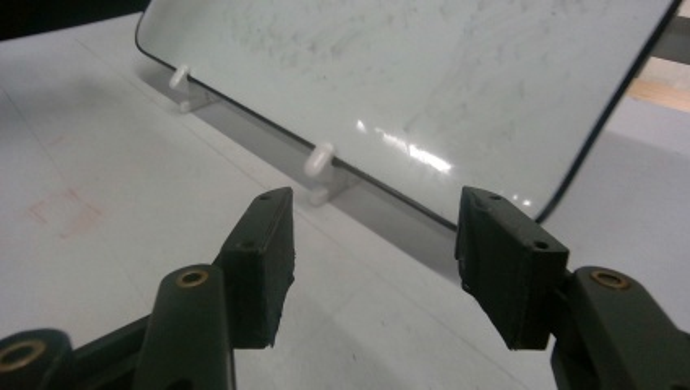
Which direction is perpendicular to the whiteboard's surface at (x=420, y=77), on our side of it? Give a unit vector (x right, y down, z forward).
(-0.46, -0.21, -0.87)
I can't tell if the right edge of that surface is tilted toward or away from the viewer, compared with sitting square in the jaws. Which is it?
toward the viewer
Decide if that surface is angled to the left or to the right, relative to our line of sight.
to the left
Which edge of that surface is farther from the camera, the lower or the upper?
the upper edge
